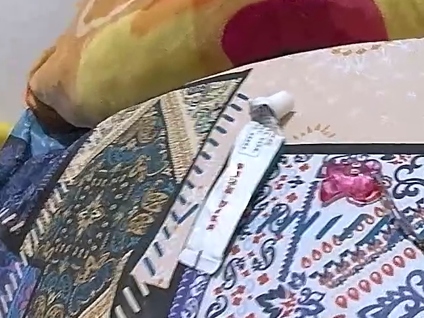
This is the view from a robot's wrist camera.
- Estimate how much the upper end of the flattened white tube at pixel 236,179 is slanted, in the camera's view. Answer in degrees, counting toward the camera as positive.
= -23
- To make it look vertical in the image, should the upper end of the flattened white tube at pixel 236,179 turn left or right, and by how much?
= Turn it left by 25 deg
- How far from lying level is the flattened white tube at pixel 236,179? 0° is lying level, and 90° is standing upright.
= 7 deg
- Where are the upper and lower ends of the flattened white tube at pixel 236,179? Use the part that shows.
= 283,89 and 198,272
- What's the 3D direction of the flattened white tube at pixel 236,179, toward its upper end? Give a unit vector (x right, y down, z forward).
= x=0.45, y=-0.81, z=0.39
